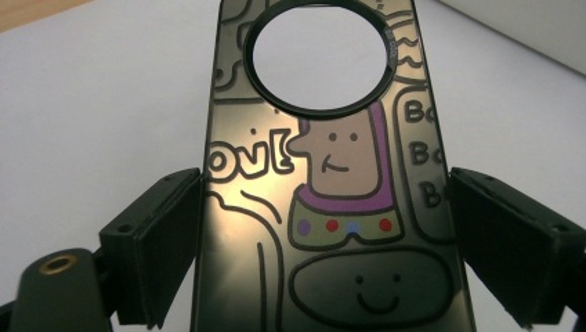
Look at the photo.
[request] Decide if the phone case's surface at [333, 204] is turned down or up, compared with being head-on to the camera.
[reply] up
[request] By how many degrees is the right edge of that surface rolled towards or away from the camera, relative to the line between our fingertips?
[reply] 1 deg towards
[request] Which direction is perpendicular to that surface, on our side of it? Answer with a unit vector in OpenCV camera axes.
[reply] x=-0.01, y=-0.33, z=-0.94
